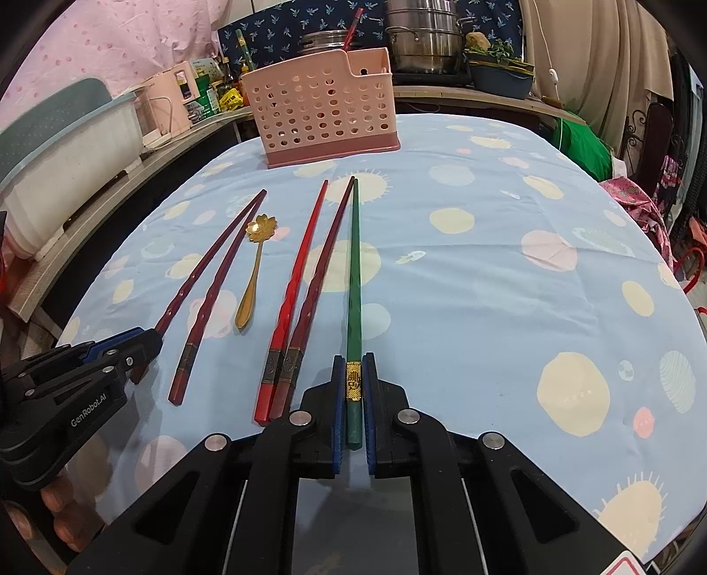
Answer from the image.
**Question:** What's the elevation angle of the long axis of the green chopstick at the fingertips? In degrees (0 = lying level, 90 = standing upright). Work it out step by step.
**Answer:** Ends: lower [353, 450]; upper [355, 179]
Axis, upper to lower (right, down, forward): [-0.01, 0.69, -0.72]
Up: [-0.15, -0.68, -0.72]
Result: 3 degrees.

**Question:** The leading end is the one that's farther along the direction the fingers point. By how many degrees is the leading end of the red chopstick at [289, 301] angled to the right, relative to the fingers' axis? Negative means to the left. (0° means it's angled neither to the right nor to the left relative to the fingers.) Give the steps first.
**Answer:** Ends: upper [326, 180]; lower [260, 424]
Axis, lower to upper (right, down, forward): [0.06, -0.72, 0.69]
Fingers: [0.00, -0.22, 0.98]
Result: 4

